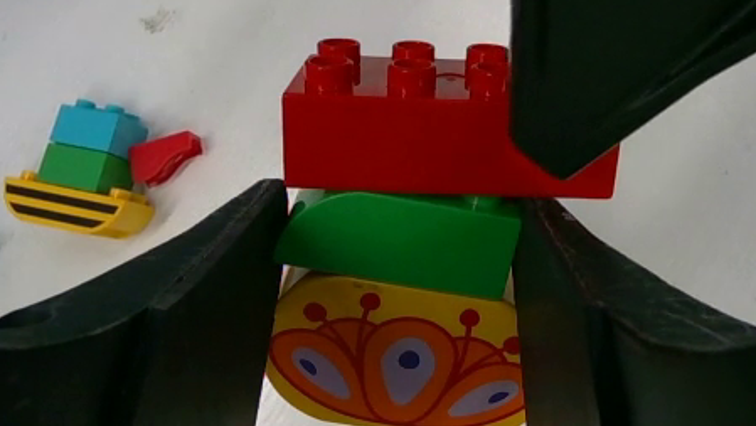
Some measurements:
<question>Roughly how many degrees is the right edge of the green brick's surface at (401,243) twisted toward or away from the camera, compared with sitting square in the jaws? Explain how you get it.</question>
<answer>Normal (right, down, forward): (-0.10, 0.45, -0.89)
Line between the fingertips: (1.00, 0.01, -0.06)
Result: toward by 2 degrees</answer>
